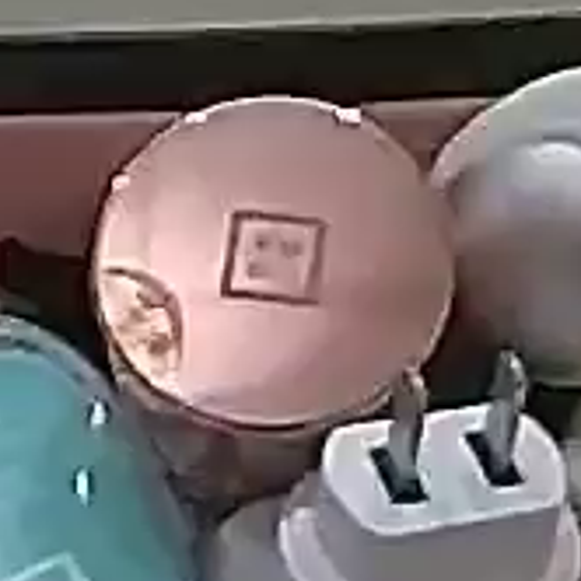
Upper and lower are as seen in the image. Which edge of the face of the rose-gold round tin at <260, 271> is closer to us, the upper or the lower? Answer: The lower edge
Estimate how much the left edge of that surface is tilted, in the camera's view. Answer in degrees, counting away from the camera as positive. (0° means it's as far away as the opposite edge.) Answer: 0
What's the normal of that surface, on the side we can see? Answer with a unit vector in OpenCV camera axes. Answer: x=0.01, y=-0.34, z=-0.94
